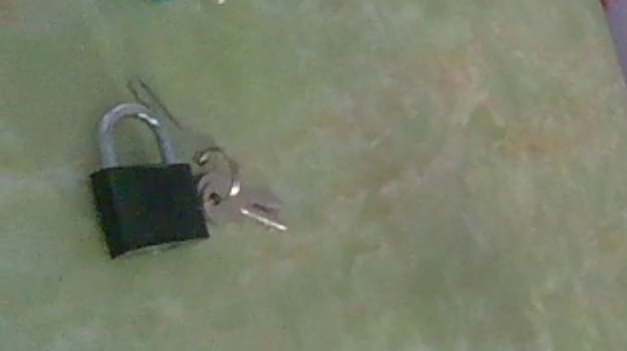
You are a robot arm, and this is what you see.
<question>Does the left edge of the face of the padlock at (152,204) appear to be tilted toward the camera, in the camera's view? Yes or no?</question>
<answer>Yes.</answer>
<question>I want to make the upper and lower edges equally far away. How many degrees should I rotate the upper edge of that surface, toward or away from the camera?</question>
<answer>Turn it toward the camera by 21°.</answer>
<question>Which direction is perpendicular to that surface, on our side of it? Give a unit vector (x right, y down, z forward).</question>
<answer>x=0.69, y=-0.31, z=-0.65</answer>
